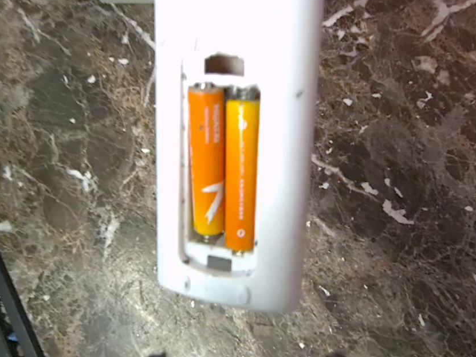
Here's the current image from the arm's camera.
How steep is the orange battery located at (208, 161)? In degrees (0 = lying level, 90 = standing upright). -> 33°
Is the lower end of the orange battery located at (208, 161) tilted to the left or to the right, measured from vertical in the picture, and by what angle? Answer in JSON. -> {"direction": "right", "degrees": 2}
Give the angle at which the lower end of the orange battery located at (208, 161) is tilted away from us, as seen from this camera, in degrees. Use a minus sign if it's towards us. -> 18
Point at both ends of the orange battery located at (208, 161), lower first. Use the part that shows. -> (210, 239) and (205, 83)
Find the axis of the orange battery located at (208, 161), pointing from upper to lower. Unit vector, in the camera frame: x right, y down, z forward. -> x=0.01, y=0.94, z=0.34
